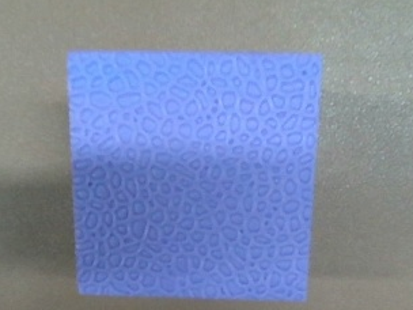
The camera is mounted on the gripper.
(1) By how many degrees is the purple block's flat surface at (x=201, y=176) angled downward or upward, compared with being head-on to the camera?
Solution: 4° down
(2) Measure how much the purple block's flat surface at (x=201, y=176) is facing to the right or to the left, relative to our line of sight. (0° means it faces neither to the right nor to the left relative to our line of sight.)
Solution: 6° left
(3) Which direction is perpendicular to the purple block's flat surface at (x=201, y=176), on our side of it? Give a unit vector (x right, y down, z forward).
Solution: (-0.09, 0.03, -1.00)
